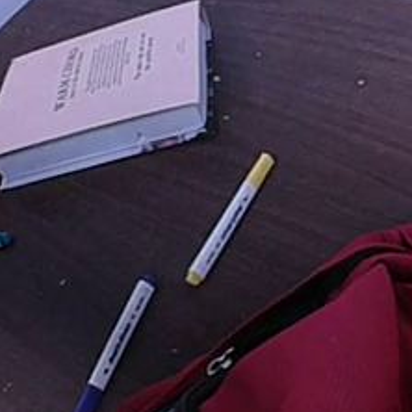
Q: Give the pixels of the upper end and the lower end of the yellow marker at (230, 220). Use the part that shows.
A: (270, 155) and (190, 284)
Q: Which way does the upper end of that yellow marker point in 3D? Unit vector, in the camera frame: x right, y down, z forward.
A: x=0.50, y=-0.77, z=0.39
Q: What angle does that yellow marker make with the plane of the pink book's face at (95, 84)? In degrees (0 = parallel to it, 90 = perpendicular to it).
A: 0 deg
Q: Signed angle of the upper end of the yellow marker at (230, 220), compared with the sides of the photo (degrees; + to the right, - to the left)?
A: 32
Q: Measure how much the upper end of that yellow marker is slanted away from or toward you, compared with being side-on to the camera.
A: 24 deg away from me
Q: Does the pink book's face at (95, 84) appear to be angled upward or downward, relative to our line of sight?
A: Upward
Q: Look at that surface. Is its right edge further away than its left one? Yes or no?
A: No
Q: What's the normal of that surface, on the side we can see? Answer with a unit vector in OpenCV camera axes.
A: x=-0.31, y=-0.59, z=-0.75
